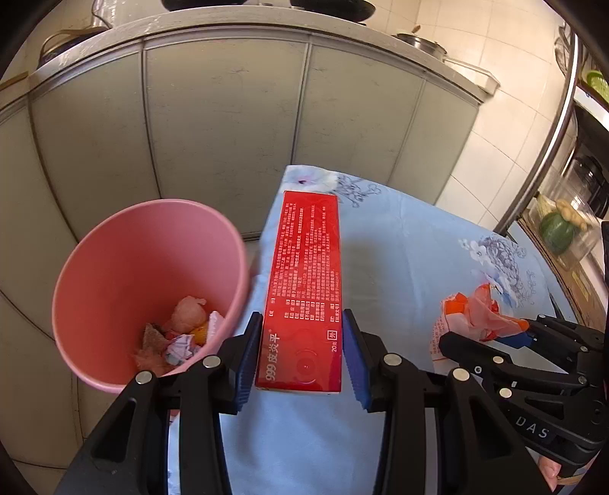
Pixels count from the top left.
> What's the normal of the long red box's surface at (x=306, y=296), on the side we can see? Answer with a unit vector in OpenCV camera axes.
(0.09, -0.60, -0.79)
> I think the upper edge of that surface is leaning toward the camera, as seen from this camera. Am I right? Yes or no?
no
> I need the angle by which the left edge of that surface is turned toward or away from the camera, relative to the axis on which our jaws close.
4° toward the camera
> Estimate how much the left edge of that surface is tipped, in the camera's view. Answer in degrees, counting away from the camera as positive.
-6
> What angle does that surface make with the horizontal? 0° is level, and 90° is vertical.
7°
